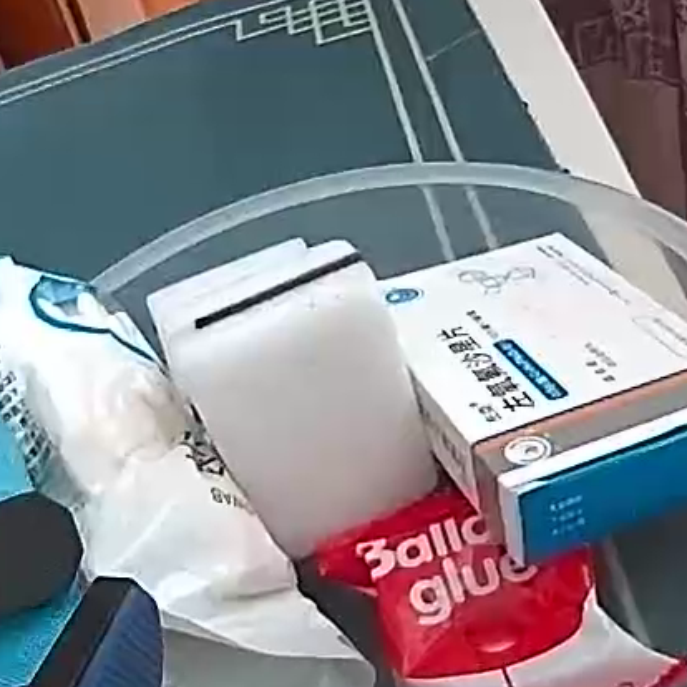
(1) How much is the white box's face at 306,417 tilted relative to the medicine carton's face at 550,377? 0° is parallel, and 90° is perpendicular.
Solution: 67°
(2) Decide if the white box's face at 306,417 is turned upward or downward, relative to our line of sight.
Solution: Down
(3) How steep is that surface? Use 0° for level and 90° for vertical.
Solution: 61°
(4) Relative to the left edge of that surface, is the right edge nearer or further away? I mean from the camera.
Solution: Further away
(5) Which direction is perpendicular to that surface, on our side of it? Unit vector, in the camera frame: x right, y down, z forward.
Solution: x=0.22, y=0.11, z=-0.97
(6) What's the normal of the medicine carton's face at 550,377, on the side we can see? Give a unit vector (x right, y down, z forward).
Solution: x=-0.20, y=-0.81, z=-0.54
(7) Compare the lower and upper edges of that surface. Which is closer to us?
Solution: Lower
